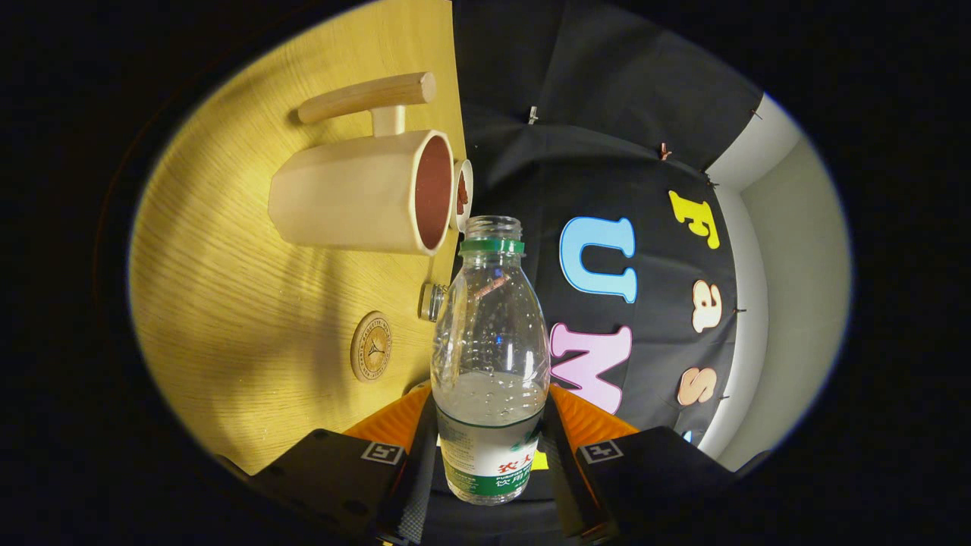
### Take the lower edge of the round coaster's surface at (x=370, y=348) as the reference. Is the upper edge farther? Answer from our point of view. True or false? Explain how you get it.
Normal (right, down, forward): x=1.00, y=0.08, z=-0.03
Result: False

